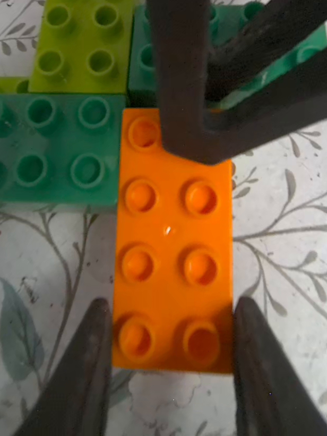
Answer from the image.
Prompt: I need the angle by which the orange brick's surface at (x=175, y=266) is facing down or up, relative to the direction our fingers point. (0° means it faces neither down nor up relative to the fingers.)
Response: 39° up

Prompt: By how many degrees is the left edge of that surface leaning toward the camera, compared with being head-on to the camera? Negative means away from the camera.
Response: -3

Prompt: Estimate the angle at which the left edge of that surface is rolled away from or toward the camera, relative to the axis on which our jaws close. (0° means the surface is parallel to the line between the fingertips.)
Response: 2° away

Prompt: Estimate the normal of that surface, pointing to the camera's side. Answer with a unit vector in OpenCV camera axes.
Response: x=-0.08, y=0.06, z=-1.00

